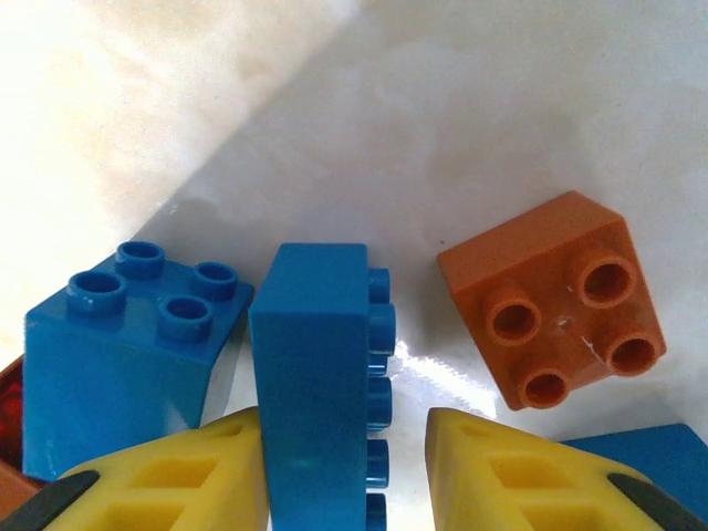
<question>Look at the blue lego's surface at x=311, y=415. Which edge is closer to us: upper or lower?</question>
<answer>upper</answer>
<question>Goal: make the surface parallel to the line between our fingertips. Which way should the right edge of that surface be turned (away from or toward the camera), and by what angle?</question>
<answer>turn it away from the camera by 2°</answer>
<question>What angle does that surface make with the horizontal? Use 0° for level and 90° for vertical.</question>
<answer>2°</answer>
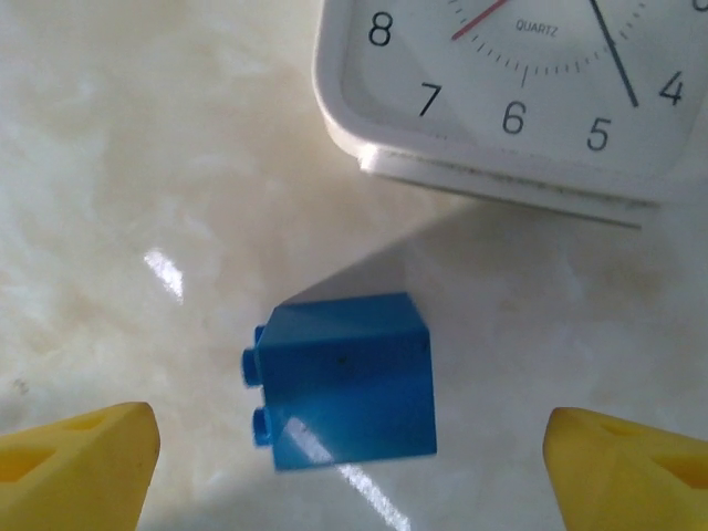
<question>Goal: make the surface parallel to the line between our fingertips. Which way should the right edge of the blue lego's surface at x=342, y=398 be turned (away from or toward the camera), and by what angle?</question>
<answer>turn it toward the camera by 2°</answer>
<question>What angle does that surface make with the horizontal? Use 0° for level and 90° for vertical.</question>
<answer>2°</answer>
